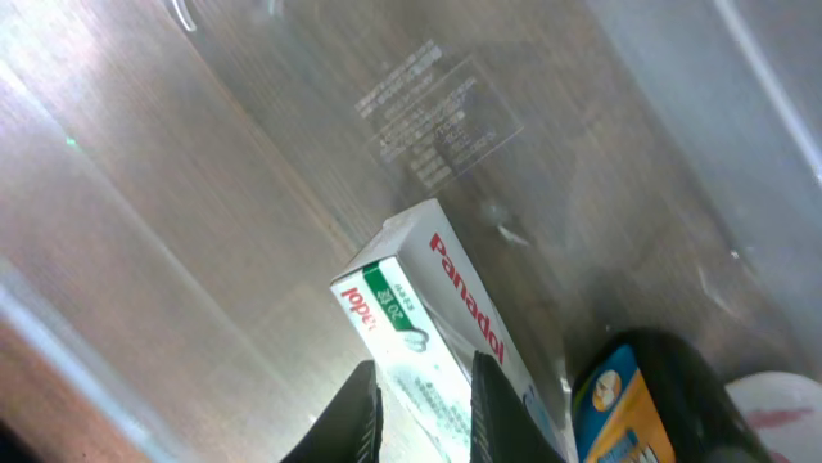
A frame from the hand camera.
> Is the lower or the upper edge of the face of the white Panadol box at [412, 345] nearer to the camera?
the upper edge
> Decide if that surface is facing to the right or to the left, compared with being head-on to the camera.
to the left
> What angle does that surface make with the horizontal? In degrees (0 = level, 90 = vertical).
2 deg
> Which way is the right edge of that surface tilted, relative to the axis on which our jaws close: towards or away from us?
towards us
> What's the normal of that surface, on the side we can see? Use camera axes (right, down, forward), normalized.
[-0.20, 0.29, -0.94]
